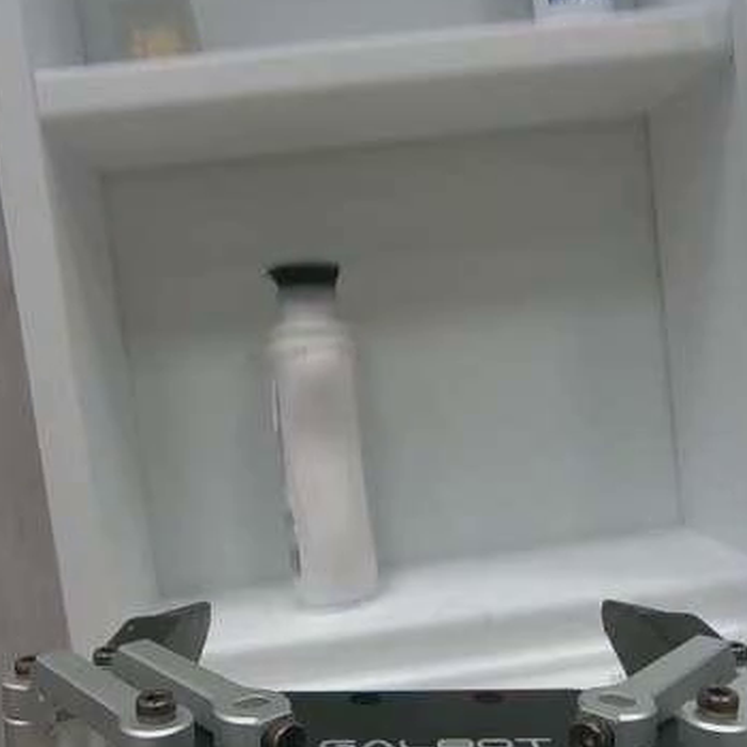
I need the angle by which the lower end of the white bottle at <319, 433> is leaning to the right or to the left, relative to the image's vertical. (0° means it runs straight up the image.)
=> 7° to the right.
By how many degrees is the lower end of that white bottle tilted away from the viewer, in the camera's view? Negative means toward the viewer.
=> 6
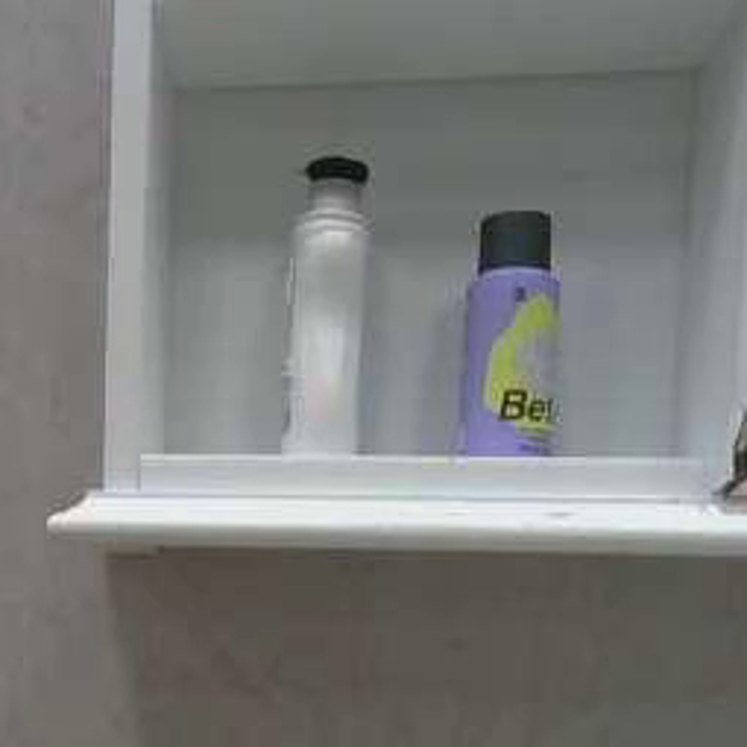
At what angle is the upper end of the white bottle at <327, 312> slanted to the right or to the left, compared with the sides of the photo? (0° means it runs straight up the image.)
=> 4° to the right.
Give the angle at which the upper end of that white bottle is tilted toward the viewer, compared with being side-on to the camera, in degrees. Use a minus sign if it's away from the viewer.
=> -14
